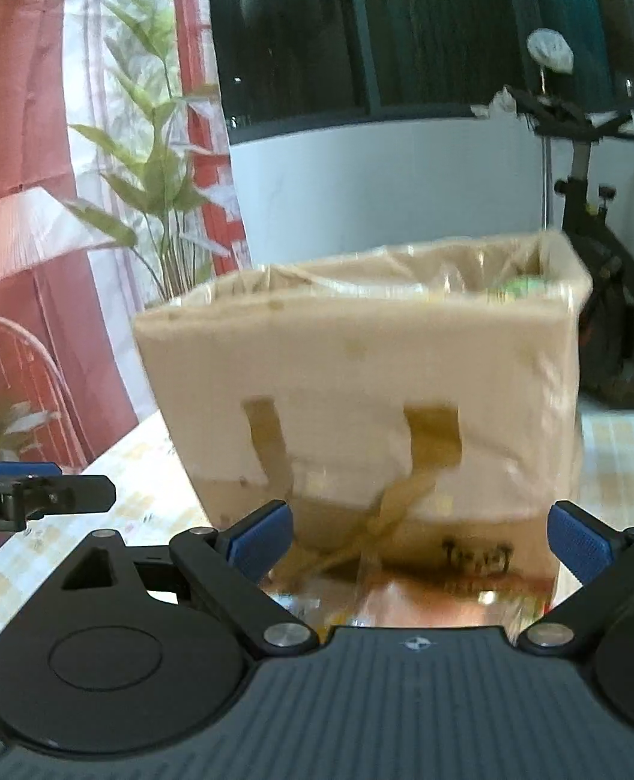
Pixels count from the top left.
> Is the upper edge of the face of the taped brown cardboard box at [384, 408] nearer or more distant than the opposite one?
nearer
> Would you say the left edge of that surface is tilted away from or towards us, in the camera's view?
away
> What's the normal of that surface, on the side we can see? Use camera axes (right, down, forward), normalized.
(-0.47, 0.42, -0.77)
